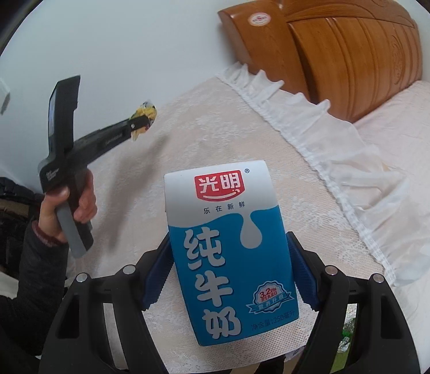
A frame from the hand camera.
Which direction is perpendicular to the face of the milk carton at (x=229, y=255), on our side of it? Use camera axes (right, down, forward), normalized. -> (0.03, -0.35, -0.94)
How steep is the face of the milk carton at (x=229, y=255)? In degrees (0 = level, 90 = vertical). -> 29°
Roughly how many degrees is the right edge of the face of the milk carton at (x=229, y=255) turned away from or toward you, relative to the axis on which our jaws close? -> 6° away
